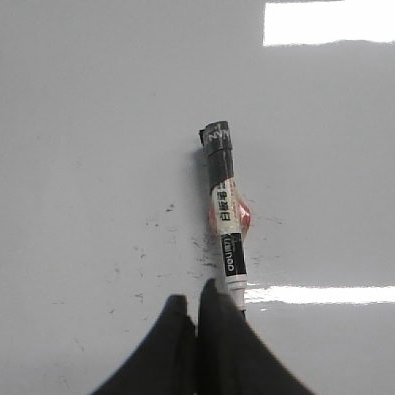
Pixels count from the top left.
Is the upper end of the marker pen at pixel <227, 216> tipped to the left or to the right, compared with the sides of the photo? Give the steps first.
Ends: upper <213, 122>; lower <242, 309>
Result: Left.
